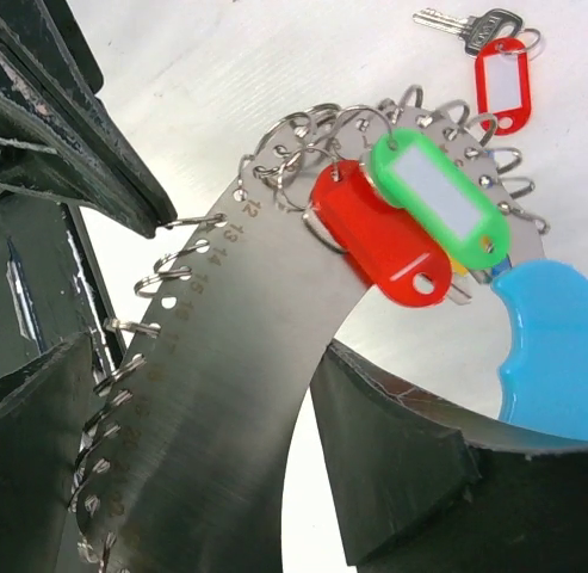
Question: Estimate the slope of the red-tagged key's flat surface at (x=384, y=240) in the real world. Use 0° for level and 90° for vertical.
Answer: 21 deg.

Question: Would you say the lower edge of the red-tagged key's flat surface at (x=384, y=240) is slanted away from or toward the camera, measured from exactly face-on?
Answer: Toward.

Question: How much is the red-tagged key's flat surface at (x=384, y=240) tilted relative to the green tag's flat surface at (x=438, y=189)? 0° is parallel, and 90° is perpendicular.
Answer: 7 deg.

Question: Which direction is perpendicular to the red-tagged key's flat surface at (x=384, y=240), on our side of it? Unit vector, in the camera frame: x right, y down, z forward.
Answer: x=0.06, y=-0.15, z=-0.99

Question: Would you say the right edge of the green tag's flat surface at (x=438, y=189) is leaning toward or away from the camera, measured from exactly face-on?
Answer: Away.

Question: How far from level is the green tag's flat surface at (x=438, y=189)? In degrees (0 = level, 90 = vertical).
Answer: 27 deg.

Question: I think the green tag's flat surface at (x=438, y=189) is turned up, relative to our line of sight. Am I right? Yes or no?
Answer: Yes.

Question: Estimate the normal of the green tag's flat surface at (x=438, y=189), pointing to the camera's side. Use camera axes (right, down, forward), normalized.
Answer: x=0.16, y=-0.21, z=-0.97

